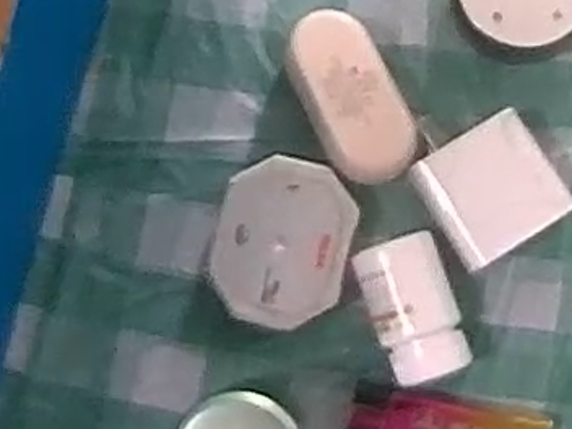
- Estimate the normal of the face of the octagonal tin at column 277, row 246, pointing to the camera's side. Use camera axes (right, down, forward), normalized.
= x=-0.03, y=-0.11, z=-0.99
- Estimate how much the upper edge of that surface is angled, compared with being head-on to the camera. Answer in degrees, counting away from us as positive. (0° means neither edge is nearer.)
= 5
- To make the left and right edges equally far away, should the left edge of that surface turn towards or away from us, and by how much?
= Turn it towards us by 2°
